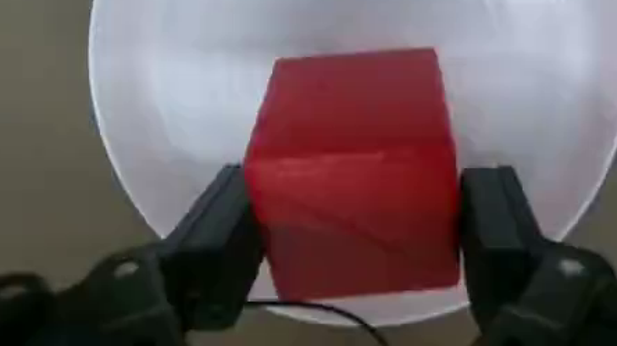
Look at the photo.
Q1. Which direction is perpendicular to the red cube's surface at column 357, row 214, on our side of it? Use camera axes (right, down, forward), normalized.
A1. (-0.11, 0.62, -0.78)

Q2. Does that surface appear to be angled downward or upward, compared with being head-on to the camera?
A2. Down.

